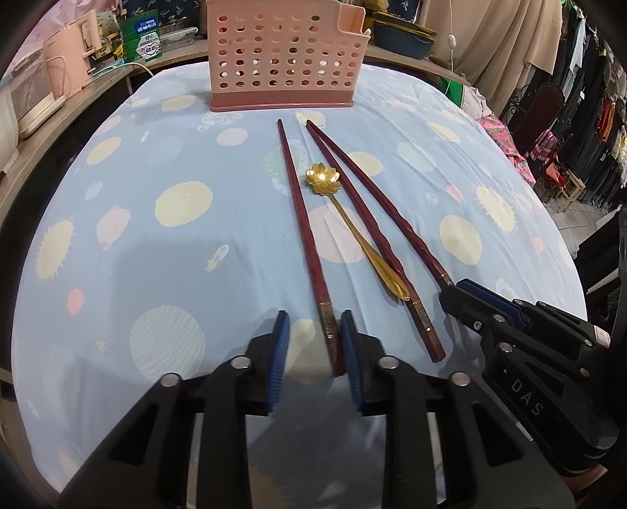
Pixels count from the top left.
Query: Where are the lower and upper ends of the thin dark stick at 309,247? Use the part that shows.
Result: 341,375 and 278,119
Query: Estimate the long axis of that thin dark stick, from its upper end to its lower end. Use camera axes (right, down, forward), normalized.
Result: [0.21, 0.85, -0.48]
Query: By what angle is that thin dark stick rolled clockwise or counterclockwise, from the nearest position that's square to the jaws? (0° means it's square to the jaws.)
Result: 17° CCW
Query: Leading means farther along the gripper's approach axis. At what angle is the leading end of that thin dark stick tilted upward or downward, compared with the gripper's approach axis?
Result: 45° up
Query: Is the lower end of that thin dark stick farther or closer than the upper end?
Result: Closer
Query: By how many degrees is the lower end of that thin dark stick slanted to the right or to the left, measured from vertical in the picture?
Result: 14° right
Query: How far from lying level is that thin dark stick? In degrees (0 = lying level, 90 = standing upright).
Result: 0°
